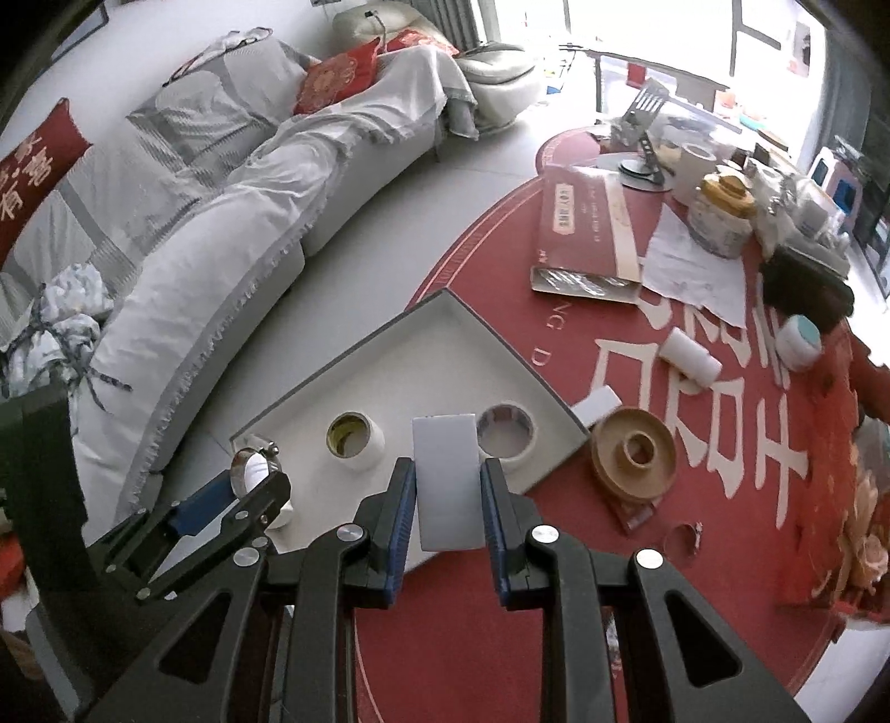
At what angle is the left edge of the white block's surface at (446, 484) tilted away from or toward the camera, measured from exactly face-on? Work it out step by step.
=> Normal (right, down, forward): [-0.02, -0.30, -0.95]
Result: Away by 1°.
